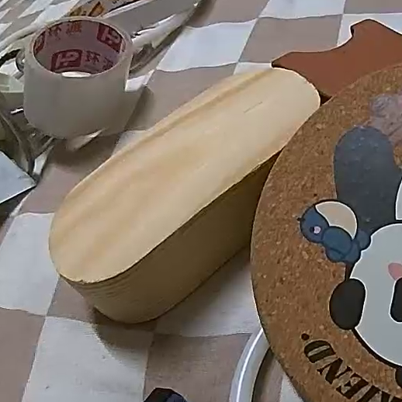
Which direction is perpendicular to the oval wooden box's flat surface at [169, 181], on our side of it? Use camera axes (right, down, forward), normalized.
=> [-0.33, -0.62, -0.71]
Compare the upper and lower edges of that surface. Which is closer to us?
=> lower
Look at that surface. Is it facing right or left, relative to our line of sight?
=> left
